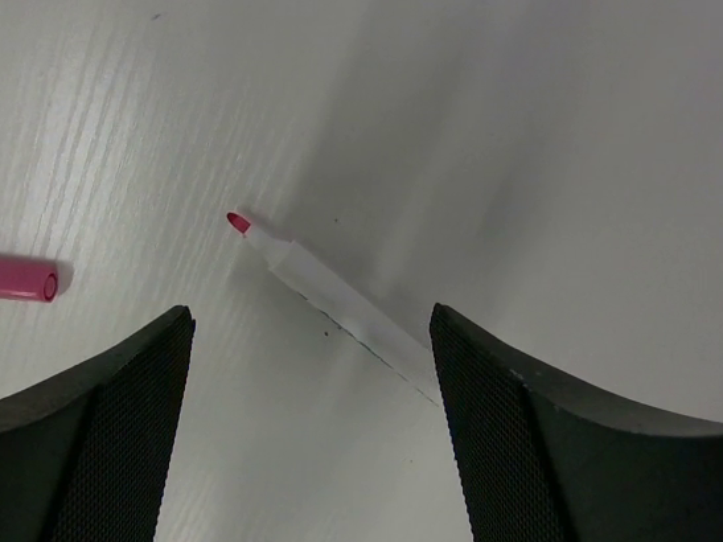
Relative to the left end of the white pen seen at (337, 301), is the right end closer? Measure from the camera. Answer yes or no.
No.

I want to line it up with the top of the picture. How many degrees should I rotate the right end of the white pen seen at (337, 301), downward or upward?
Turn it 39 degrees upward.

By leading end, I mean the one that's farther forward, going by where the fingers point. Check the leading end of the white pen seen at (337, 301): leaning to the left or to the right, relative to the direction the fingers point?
To the left.

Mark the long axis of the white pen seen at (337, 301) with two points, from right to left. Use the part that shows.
(450, 392) and (229, 213)

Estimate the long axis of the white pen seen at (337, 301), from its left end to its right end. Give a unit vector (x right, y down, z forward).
x=0.73, y=0.61, z=0.30

